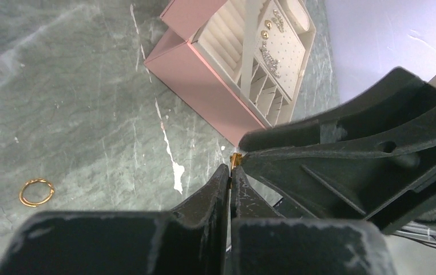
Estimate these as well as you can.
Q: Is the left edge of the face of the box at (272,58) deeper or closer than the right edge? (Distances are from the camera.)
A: Closer
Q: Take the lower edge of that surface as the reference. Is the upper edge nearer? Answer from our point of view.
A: No
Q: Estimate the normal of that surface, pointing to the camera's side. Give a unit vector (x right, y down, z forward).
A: [0.64, -0.10, -0.76]
